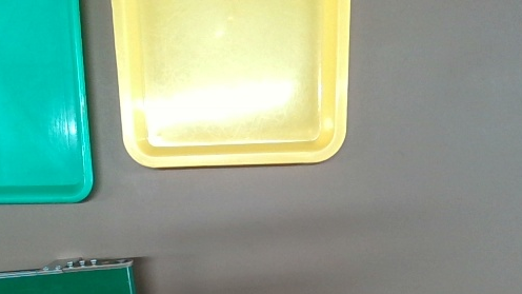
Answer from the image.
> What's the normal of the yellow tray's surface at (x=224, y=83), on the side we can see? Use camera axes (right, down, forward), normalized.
[0.07, -0.02, -1.00]
